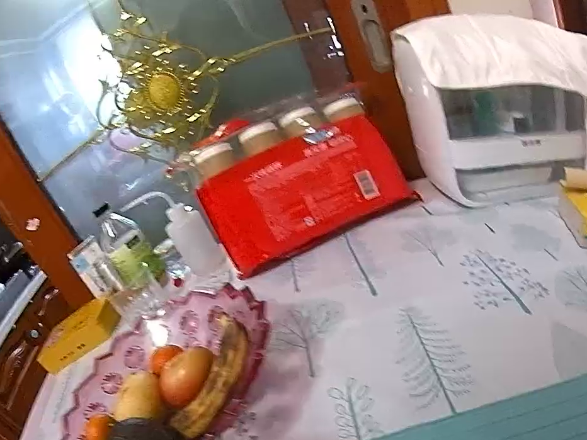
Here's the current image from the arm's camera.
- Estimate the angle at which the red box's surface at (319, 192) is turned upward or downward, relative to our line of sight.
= up by 7 deg
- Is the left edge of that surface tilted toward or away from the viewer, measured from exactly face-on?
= toward
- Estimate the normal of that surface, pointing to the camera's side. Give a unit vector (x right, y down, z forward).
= [0.16, -0.06, -0.98]
